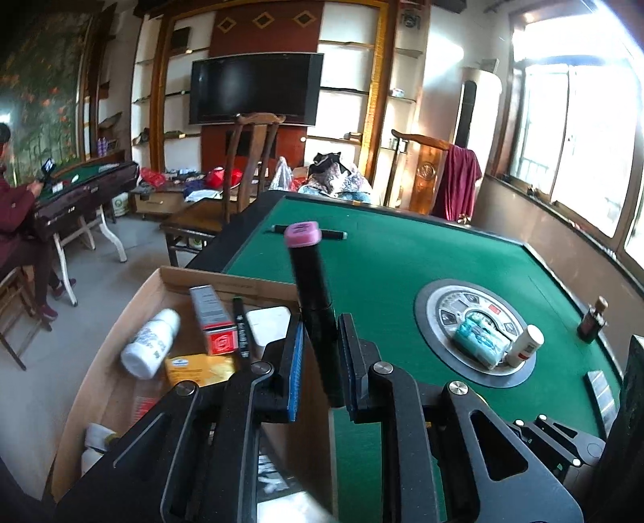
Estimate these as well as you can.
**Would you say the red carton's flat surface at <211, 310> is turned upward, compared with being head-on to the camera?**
Yes

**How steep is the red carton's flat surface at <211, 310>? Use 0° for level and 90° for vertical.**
13°

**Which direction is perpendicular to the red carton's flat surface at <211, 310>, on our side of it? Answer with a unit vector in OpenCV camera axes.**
x=0.13, y=-0.93, z=-0.33

